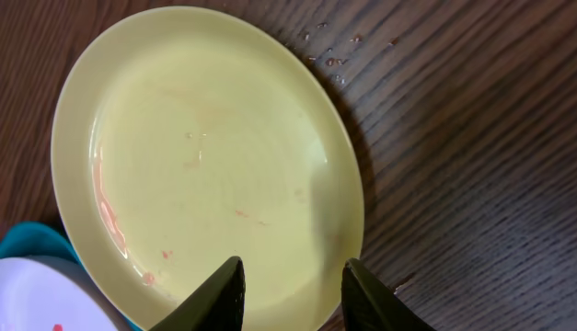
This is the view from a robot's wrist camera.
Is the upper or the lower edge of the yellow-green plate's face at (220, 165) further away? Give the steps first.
Normal (right, down, forward): (-0.33, 0.18, -0.93)
Result: The lower edge.
